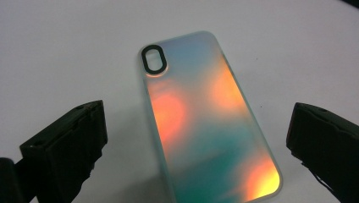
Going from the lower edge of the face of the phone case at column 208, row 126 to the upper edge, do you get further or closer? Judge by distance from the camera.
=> further
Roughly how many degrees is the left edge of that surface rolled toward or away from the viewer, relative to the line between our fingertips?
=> 2 deg away
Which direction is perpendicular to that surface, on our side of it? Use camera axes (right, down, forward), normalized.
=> (-0.03, -0.40, -0.91)
